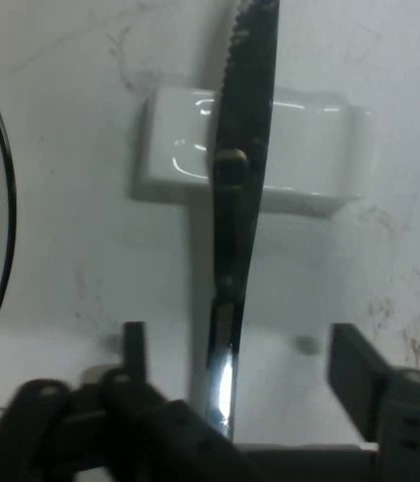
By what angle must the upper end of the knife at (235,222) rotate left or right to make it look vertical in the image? turn it left by 5°
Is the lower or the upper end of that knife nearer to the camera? upper
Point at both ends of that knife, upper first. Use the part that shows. (256,0) and (217,436)
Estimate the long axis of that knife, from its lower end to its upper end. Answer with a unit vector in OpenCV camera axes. (0.08, -0.98, -0.20)
